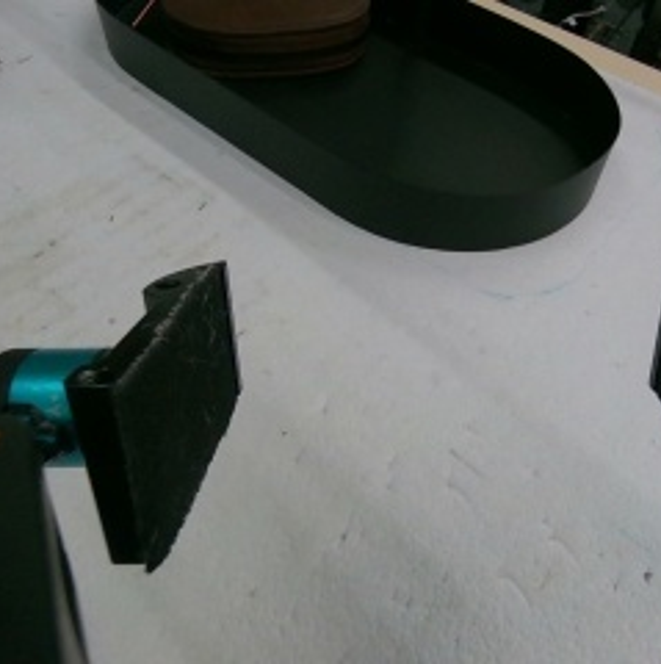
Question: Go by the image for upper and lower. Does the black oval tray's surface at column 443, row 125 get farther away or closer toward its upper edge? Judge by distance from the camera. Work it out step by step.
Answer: Normal (right, down, forward): x=-0.01, y=-0.61, z=-0.79
Result: farther away

